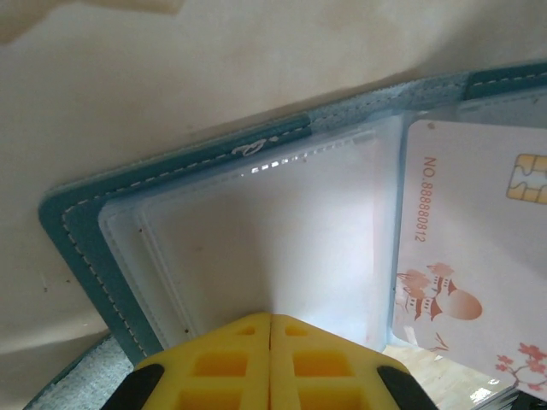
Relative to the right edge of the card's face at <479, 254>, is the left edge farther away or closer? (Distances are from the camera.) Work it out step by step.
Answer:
Normal (right, down, forward): x=-0.74, y=0.38, z=-0.56
Result: Farther away
